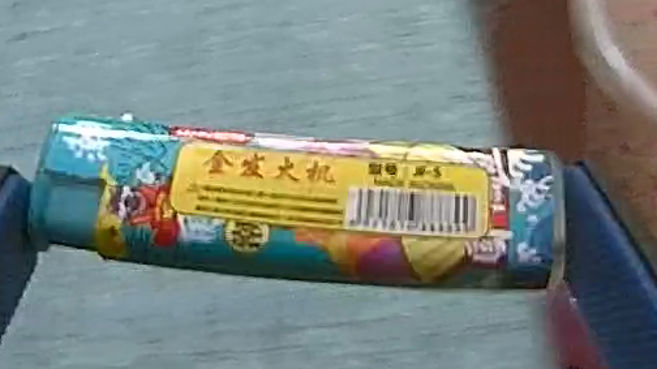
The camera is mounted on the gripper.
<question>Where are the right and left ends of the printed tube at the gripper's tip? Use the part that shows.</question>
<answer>(561, 222) and (34, 184)</answer>
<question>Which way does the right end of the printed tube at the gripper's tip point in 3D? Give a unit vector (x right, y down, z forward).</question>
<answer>[0.99, 0.07, 0.12]</answer>
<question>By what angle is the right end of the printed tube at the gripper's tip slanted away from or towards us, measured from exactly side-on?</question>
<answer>Away by 5 deg.</answer>
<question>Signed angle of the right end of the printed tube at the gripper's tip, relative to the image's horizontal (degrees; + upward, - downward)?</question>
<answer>-4</answer>
